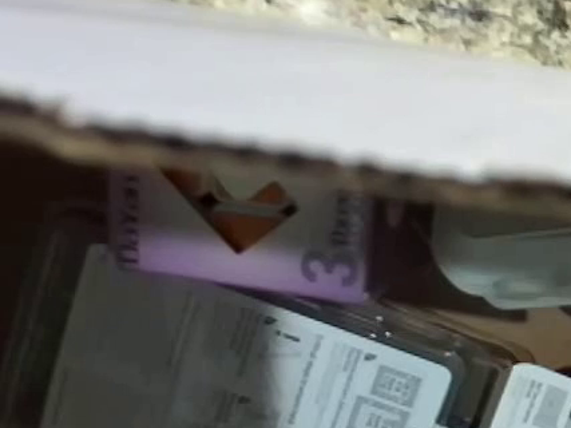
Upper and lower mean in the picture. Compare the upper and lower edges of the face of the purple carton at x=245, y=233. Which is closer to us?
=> The upper edge
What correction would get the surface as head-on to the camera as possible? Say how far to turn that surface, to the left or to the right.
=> Turn it to the right by 25°
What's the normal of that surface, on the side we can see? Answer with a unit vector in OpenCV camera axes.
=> (-0.39, 0.18, -0.90)
